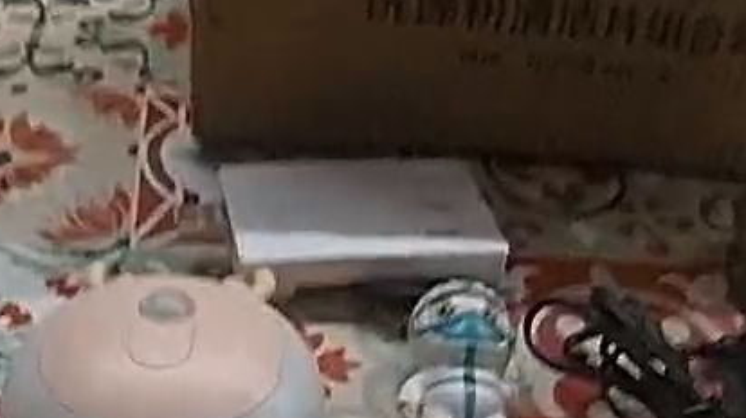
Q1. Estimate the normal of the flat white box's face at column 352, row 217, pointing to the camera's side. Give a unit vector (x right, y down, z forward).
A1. [0.11, -0.84, -0.53]

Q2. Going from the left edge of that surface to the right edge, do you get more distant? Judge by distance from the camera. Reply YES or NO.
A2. YES

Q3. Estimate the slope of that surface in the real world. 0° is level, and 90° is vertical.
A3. 1 deg.

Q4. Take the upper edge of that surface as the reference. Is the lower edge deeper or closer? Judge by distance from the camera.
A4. Closer.

